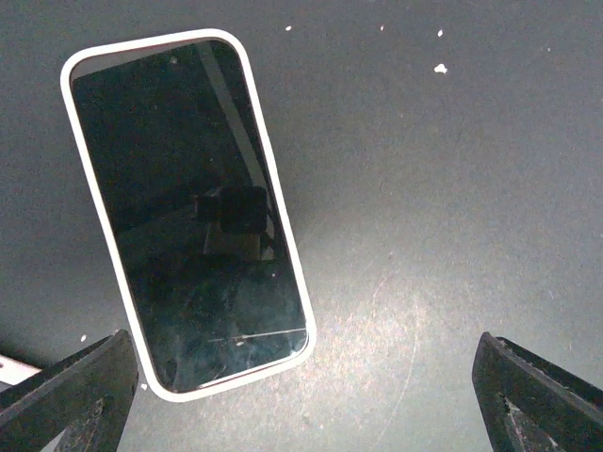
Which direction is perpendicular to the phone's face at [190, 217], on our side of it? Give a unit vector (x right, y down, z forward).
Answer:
x=0.20, y=0.02, z=-0.98
